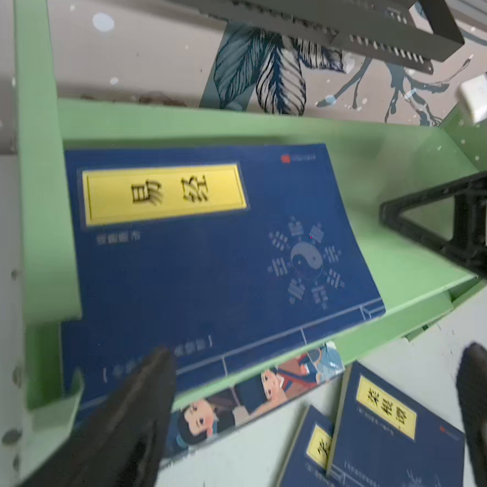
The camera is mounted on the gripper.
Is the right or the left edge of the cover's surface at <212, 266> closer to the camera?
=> left
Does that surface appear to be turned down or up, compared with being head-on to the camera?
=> up
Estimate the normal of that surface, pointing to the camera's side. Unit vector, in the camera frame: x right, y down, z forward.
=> (0.35, -0.41, -0.84)
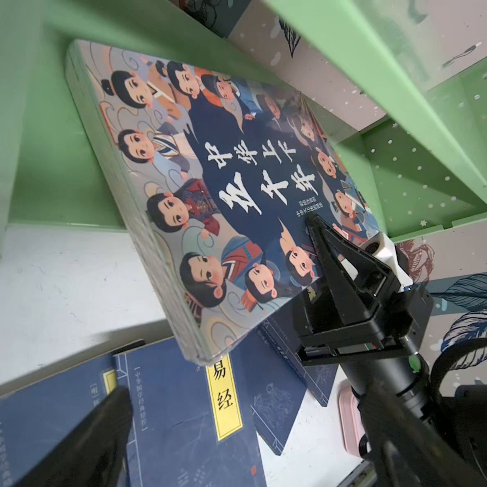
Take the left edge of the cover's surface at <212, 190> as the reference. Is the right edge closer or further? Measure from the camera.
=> further
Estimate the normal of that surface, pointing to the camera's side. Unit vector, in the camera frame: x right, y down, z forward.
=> (0.57, -0.38, -0.73)
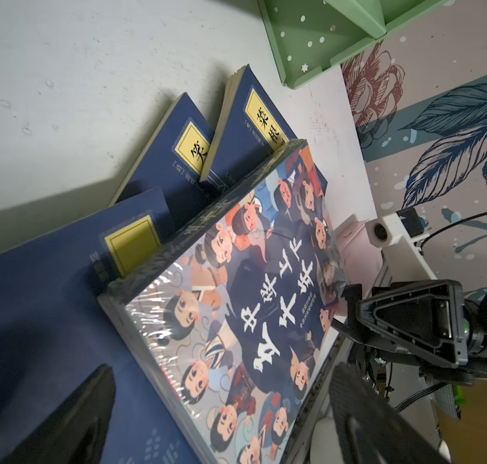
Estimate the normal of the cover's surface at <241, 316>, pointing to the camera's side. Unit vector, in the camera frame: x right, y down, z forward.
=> (0.79, -0.06, -0.61)
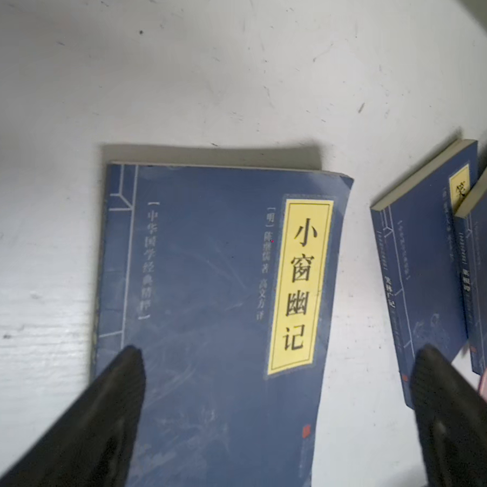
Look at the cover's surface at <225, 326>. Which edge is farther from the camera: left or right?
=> right
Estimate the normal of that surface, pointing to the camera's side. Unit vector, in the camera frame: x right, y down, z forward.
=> (0.46, 0.29, -0.84)
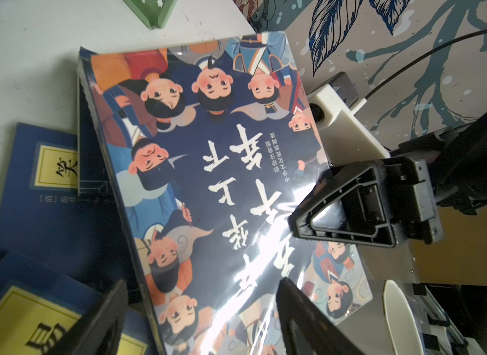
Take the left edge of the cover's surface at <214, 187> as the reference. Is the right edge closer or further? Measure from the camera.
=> further
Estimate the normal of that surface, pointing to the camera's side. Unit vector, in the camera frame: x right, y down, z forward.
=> (0.46, -0.13, -0.88)
